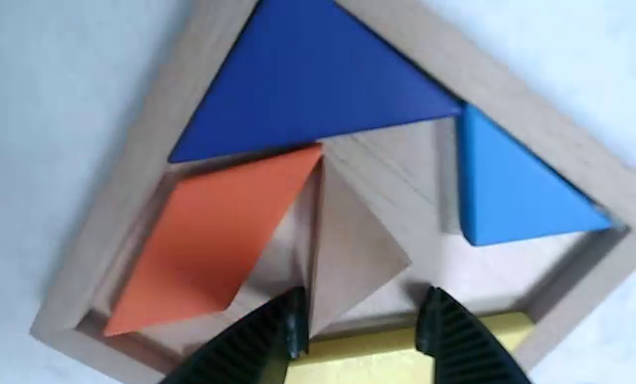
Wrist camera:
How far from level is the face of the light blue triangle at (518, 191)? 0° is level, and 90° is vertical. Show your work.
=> Normal (right, down, forward): [0.01, 0.18, -0.98]
Up: [-0.01, 0.24, -0.97]
Result: 3 deg
